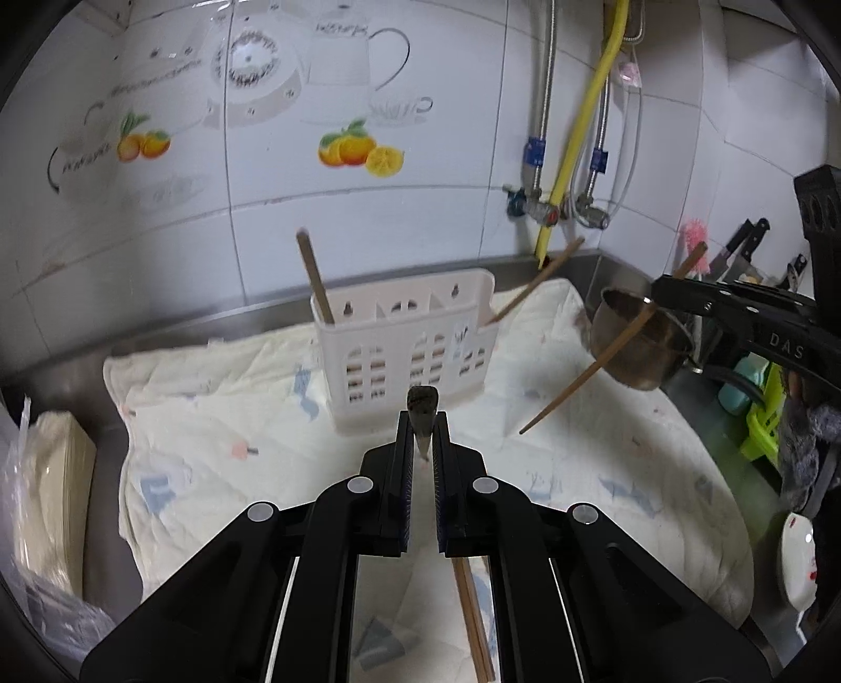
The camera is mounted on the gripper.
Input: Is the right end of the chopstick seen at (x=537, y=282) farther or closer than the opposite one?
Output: closer
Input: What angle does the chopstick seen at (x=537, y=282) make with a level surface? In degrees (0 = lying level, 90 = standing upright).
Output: 61 deg
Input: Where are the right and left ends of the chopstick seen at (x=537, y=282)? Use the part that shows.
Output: (x=583, y=237) and (x=489, y=326)
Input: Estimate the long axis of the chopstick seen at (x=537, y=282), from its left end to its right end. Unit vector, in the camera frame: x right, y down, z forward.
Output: x=0.49, y=-0.53, z=-0.69
